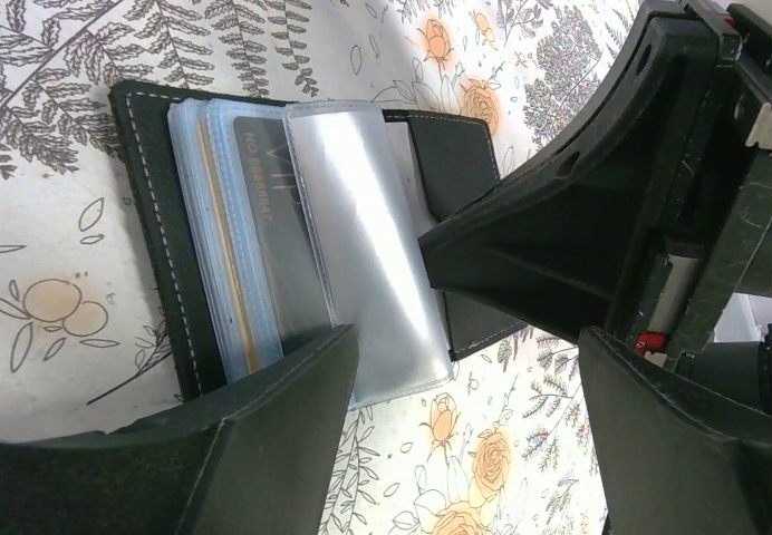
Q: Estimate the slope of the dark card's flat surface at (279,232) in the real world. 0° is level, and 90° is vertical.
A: 10 deg
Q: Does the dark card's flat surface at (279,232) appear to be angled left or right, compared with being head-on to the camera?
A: right
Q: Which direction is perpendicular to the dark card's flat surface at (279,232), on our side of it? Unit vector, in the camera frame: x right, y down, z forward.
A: (0.50, -0.07, -0.86)
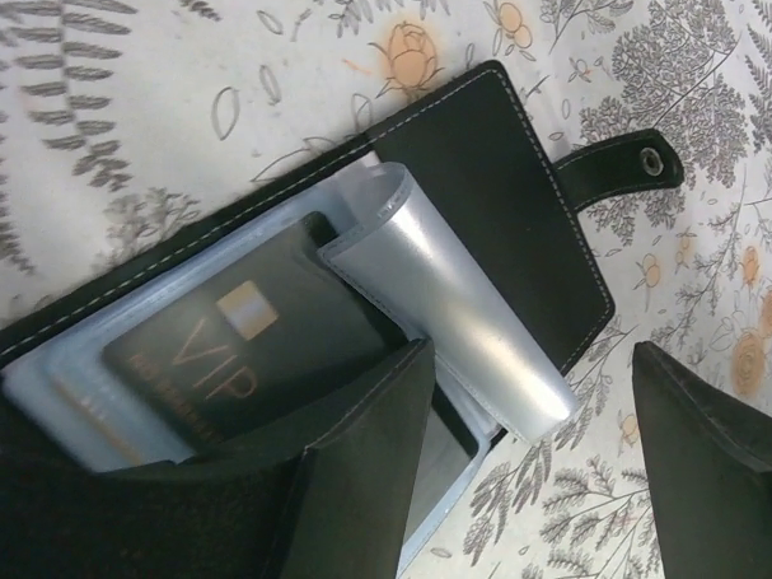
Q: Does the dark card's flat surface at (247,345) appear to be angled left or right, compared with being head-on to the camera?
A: right
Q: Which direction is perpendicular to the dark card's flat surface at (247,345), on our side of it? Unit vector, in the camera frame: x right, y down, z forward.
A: (0.48, 0.03, -0.88)
